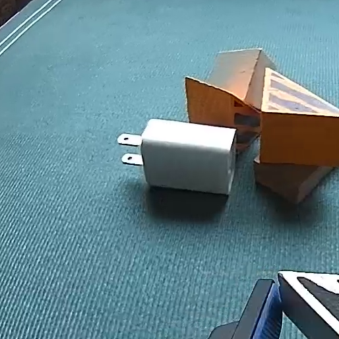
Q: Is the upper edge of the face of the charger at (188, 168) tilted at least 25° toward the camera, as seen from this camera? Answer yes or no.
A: Yes.
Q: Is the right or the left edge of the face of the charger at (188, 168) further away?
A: Left.
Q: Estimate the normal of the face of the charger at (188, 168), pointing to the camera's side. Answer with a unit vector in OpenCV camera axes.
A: x=-0.26, y=0.62, z=-0.74
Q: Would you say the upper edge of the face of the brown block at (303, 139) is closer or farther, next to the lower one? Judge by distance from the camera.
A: Closer.
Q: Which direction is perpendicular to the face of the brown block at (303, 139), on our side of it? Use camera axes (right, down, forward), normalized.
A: x=-0.27, y=0.61, z=-0.74
